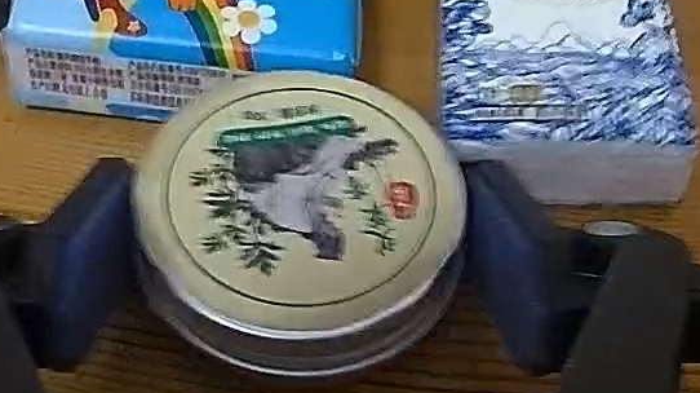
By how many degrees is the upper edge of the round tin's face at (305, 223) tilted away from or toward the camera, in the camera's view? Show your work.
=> Normal (right, down, forward): [0.04, -0.54, -0.84]
Result: 31 deg away from the camera
